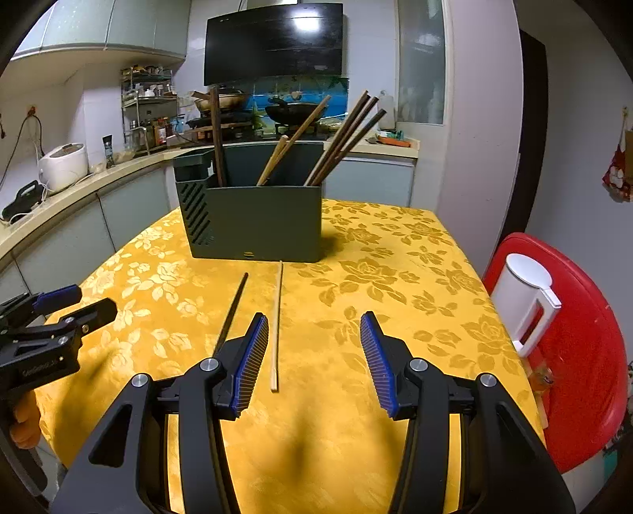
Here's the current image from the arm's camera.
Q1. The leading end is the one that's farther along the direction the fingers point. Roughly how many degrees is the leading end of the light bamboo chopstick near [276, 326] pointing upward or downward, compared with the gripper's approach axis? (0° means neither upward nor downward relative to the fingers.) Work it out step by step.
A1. Ends: upper [280, 261]; lower [273, 392]
Axis, lower to upper (right, down, forward): [-0.08, -0.52, 0.85]
Fingers: [-0.01, -0.25, 0.97]
Result: 17 degrees up.

